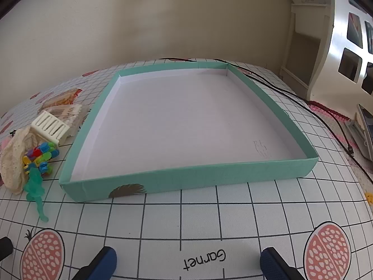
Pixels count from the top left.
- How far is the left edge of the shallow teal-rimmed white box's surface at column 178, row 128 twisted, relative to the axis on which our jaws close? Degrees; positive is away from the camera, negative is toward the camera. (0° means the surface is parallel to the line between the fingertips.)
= 1
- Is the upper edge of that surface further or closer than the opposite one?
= further
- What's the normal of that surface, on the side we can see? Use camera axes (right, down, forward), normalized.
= (-0.01, -0.76, -0.64)
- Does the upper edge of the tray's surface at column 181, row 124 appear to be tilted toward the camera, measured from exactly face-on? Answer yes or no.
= no
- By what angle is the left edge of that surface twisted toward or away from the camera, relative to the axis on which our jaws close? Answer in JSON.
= {"direction": "away", "degrees": 1}
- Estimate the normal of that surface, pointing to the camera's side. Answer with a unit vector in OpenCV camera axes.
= (-0.01, -0.77, -0.64)
